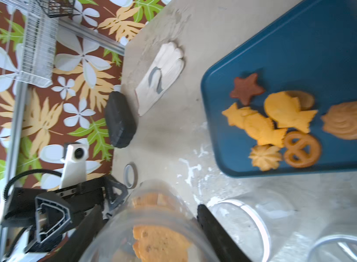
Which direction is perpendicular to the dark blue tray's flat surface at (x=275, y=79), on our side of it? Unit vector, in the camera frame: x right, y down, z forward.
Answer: x=-0.70, y=-0.10, z=-0.71
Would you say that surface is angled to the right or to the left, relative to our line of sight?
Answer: To the left
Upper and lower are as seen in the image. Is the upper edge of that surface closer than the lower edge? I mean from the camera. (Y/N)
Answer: N
